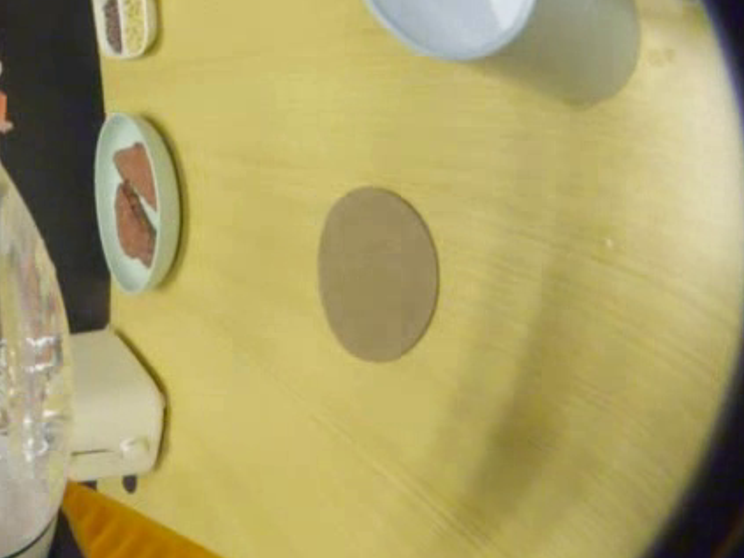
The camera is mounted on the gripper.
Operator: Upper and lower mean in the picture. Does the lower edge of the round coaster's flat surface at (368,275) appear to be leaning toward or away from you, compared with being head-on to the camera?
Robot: away
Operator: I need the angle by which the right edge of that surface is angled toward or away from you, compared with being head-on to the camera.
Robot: 49 deg toward
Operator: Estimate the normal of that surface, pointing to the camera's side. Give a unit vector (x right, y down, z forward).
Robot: [-0.74, 0.11, -0.66]
